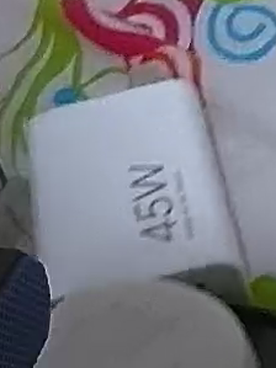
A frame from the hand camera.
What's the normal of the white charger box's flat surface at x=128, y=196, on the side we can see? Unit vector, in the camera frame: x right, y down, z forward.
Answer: x=-0.25, y=-0.56, z=-0.79
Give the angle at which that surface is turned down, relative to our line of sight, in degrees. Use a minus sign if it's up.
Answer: -35
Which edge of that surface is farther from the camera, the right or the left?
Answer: the left edge
